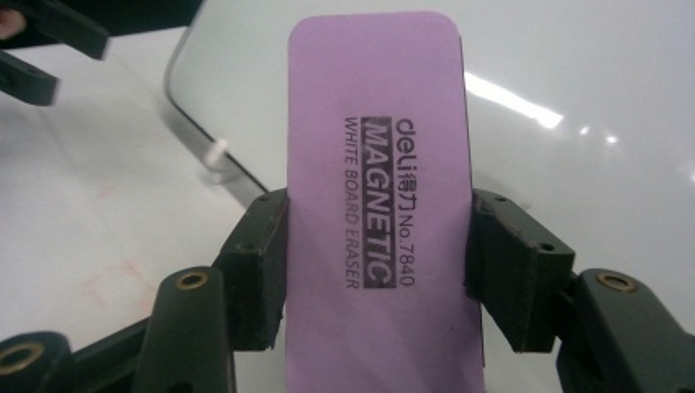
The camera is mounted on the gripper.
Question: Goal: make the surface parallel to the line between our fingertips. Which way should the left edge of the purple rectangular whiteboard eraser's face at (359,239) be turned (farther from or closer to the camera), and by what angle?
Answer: turn it 4° closer to the camera

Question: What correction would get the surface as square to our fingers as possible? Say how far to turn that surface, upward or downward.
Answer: turn it 24° down

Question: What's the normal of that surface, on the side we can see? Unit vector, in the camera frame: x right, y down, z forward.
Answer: (-0.06, -0.11, -0.99)

